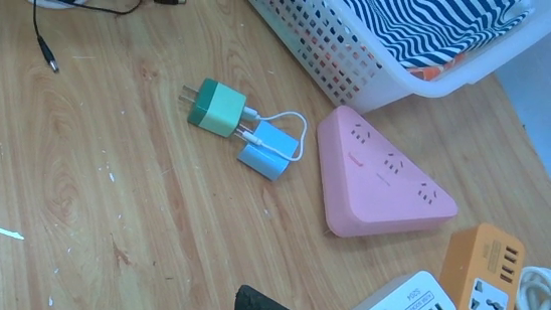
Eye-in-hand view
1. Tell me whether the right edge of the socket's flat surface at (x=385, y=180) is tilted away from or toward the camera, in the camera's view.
Away
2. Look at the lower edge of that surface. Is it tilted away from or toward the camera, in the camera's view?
Toward
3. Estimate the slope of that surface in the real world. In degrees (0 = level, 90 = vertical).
11 deg
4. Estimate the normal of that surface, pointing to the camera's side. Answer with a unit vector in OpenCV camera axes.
(0.54, -0.55, -0.64)
